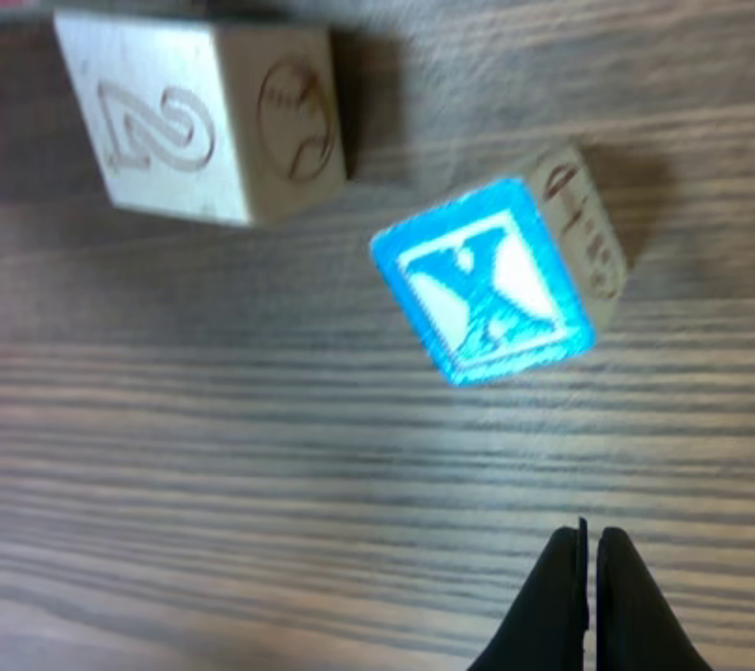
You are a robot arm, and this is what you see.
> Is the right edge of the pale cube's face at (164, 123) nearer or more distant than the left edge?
nearer
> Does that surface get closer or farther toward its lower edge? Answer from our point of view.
farther
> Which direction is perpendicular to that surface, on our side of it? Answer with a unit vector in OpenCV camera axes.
[-0.49, 0.46, -0.74]
